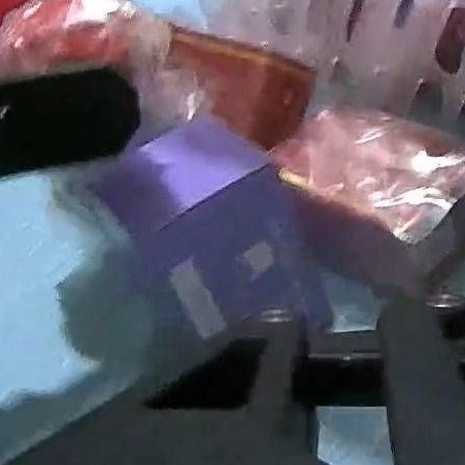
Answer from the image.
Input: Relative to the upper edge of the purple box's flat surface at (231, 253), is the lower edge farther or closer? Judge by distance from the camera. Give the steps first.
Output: Normal (right, down, forward): (0.46, 0.37, -0.81)
Result: farther
